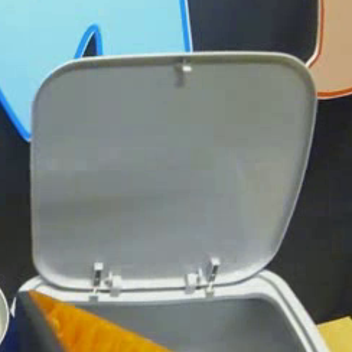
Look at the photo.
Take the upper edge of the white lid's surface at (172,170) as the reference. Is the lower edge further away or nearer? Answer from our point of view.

further away

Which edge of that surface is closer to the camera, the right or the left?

left

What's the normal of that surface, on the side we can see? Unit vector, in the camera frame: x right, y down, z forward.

x=0.18, y=0.48, z=-0.86

